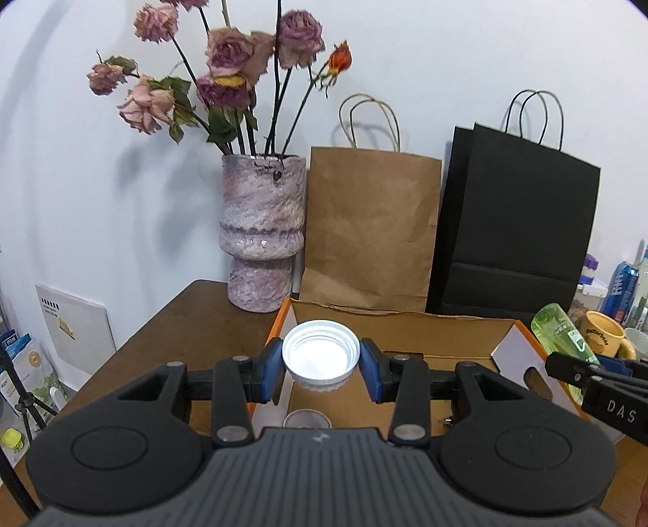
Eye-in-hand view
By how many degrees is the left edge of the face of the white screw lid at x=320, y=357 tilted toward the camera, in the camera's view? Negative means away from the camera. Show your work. Normal (right, down, forward): (0.02, -0.77, -0.64)
Result: 1
